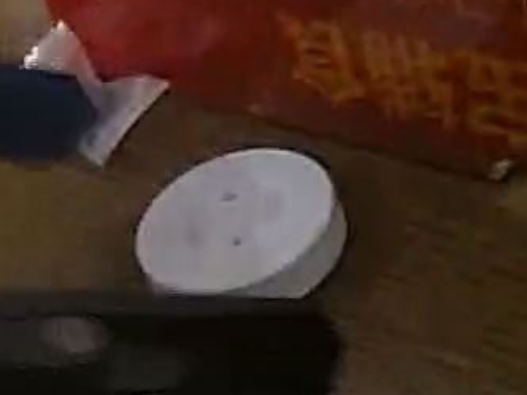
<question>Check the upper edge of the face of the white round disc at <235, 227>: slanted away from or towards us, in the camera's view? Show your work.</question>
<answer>Normal (right, down, forward): [-0.29, -0.74, -0.61]
Result: Away</answer>
